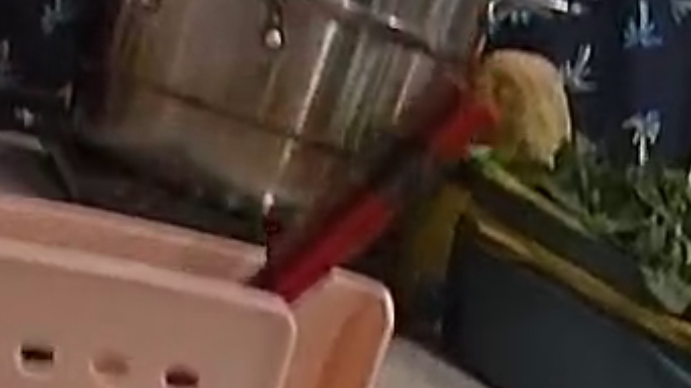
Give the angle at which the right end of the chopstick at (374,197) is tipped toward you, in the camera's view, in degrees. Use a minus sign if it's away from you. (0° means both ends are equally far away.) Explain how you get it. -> Ends: right (485,101); left (265,297)
Axis, left to right (right, down, forward): x=0.72, y=-0.70, z=0.04
Result: -3
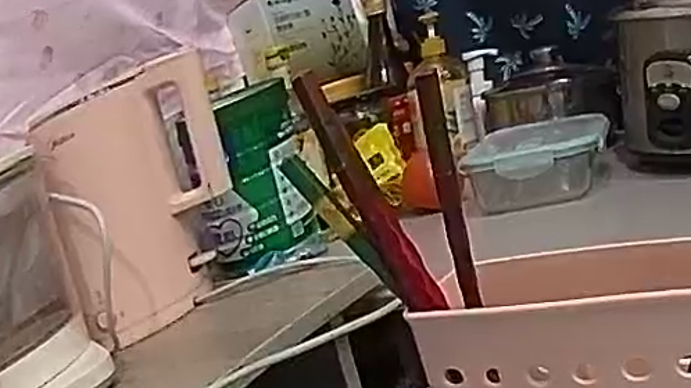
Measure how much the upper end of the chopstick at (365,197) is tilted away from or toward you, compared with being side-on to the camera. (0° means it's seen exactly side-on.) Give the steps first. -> Ends: upper (300,77); lower (434,317)
Axis, lower to upper (right, down, forward): x=-0.52, y=-0.85, z=-0.10
Result: 7 deg toward.
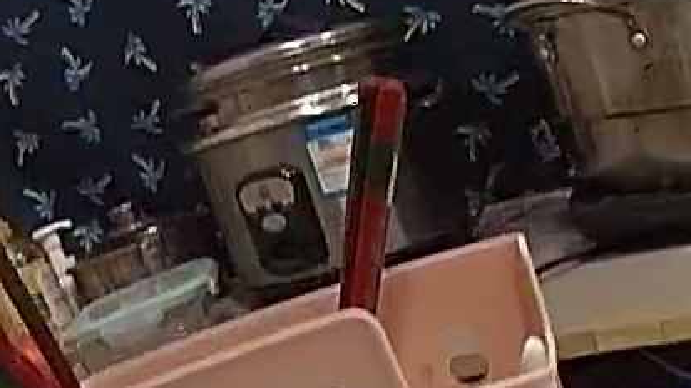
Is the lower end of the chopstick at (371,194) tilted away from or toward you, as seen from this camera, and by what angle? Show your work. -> Ends: lower (358,312); upper (385,77)
Axis, upper to lower (right, down, forward): x=-0.09, y=0.97, z=0.22
Result: 13 deg away.
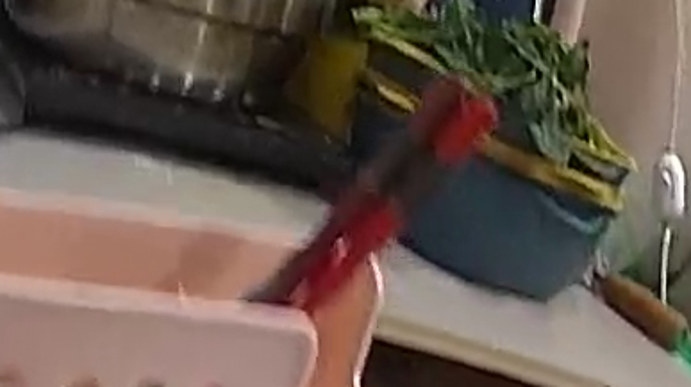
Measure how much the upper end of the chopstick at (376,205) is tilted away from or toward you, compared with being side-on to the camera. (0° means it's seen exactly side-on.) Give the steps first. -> Ends: upper (479,87); lower (269,323)
Axis, lower to upper (right, down, forward): x=0.68, y=-0.73, z=-0.02
Result: 1 deg toward.
